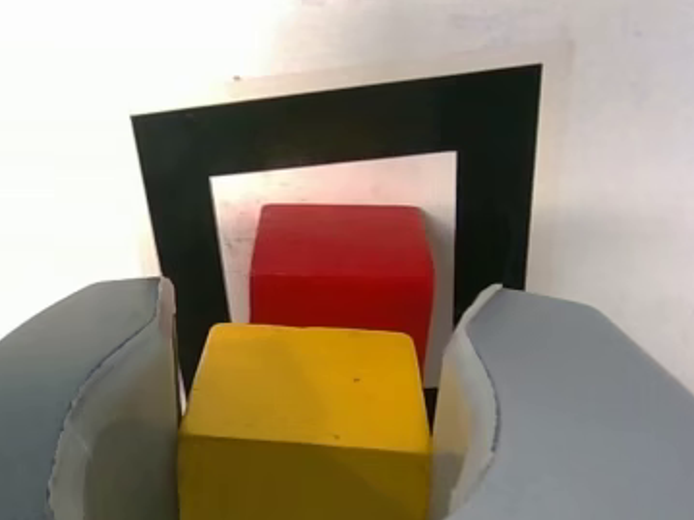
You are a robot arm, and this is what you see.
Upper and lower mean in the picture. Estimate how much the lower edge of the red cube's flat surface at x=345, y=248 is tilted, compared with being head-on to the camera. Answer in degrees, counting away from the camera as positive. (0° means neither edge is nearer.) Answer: -64
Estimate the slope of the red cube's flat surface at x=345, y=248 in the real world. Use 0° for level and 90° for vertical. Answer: 89°.
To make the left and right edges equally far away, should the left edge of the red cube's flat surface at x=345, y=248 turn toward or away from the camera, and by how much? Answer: Turn it away from the camera by 6°.
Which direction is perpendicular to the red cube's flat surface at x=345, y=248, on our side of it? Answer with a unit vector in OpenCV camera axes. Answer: [0.05, -0.89, -0.44]
